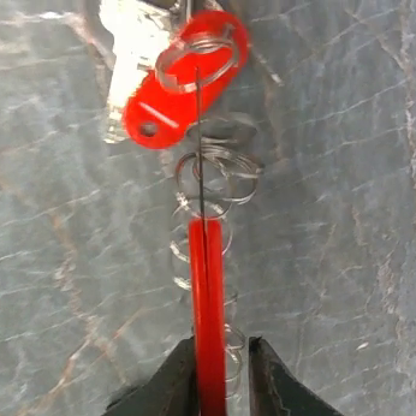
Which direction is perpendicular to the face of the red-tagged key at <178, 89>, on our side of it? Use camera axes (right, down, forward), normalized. (0.10, 0.54, -0.84)
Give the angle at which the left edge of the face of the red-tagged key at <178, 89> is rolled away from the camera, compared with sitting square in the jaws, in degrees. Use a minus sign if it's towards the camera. -8
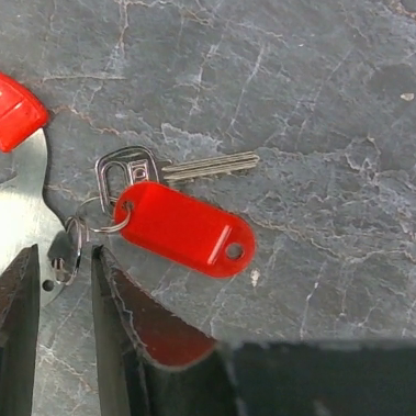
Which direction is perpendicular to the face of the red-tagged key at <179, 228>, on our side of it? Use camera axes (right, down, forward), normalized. (0.22, 0.11, -0.97)
